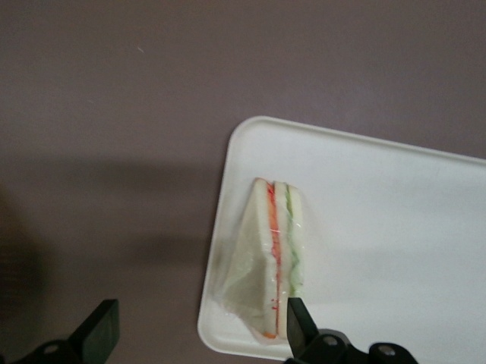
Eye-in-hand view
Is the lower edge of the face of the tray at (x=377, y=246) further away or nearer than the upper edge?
further away
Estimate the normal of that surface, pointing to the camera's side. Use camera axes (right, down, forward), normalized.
(0.04, 0.12, -0.99)
